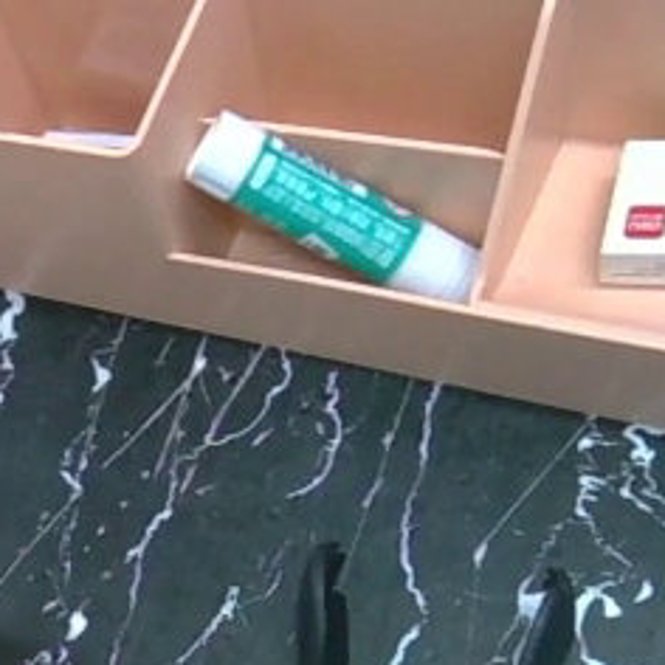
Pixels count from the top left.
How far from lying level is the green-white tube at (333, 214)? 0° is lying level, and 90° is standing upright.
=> 34°
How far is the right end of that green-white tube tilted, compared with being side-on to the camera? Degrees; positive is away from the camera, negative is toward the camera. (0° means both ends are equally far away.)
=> 12
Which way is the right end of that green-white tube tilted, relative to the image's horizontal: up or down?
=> Down
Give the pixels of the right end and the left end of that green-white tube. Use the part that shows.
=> (472, 288) and (198, 143)
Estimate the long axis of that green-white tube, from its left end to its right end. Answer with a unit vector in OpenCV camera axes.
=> x=0.84, y=0.48, z=0.25
